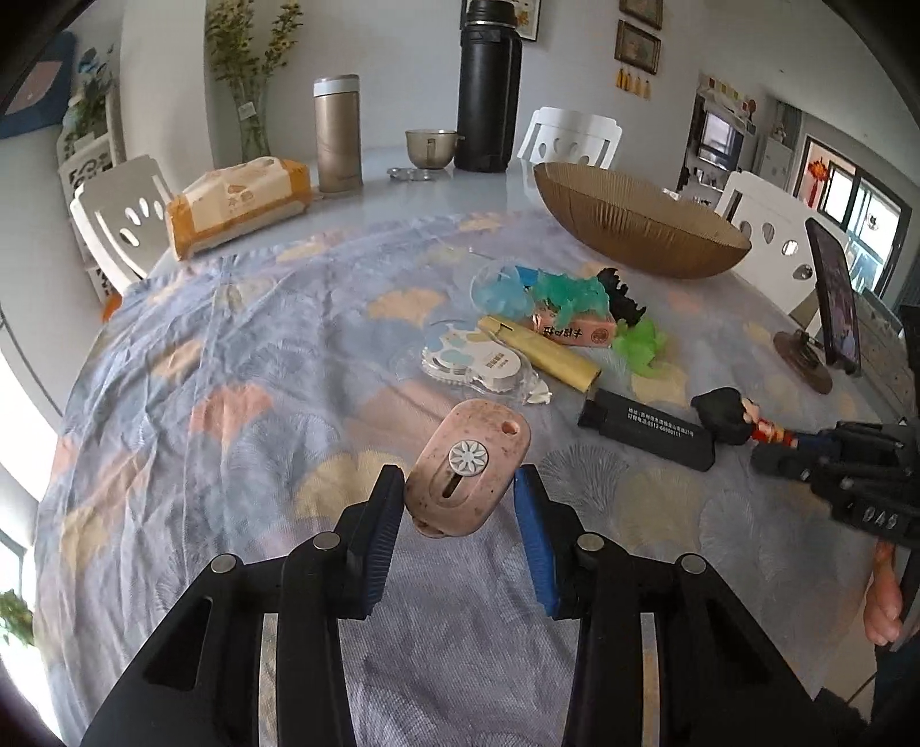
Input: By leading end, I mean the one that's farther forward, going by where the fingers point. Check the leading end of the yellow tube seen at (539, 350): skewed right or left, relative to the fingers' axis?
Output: Left
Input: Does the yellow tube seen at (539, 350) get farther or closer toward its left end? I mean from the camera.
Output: Farther
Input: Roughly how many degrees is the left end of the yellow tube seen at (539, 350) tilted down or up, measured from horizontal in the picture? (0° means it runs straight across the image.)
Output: 31 deg up
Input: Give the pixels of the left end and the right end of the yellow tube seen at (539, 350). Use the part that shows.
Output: (481, 317) and (595, 384)
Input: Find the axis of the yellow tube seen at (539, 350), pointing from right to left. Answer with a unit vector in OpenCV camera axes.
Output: [-0.74, -0.50, 0.45]
